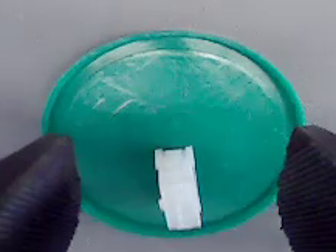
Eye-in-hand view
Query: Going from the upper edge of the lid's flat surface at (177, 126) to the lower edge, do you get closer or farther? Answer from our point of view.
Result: Farther
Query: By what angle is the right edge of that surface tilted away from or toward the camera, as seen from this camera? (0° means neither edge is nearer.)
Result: 1 degree toward
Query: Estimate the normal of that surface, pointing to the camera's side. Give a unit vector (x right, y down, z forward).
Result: [-0.03, 0.38, -0.92]
